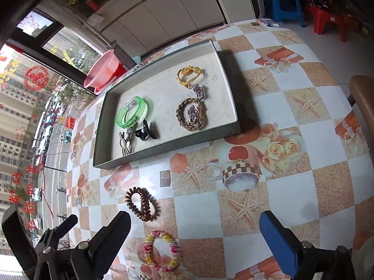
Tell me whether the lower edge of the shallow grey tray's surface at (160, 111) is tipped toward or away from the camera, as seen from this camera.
toward
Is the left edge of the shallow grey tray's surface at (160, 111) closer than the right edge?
no
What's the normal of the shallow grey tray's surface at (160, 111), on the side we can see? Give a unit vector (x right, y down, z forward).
(-0.43, -0.35, -0.83)
